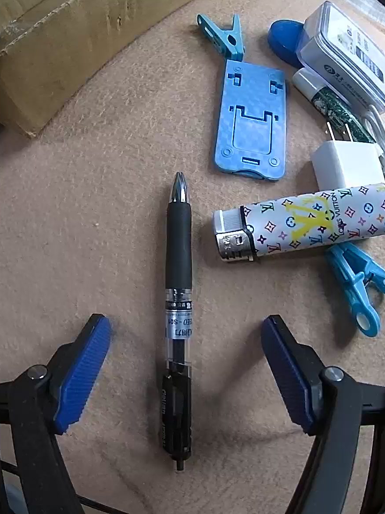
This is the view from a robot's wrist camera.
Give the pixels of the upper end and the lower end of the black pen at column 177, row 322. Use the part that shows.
column 180, row 172 and column 176, row 470
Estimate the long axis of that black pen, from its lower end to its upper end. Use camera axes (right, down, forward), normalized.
x=0.01, y=-0.99, z=0.10
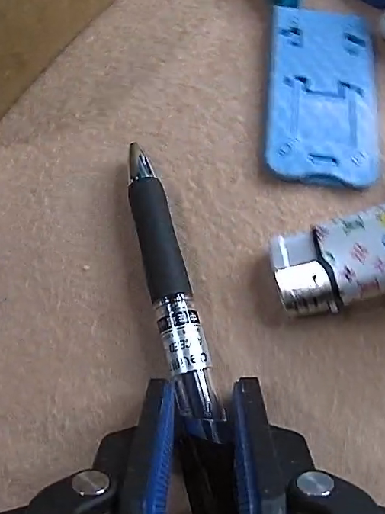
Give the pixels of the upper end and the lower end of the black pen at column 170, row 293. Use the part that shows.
column 135, row 142 and column 208, row 443
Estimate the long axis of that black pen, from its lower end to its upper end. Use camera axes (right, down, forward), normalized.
x=-0.24, y=-0.92, z=0.32
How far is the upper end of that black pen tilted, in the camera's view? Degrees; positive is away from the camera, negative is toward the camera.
17
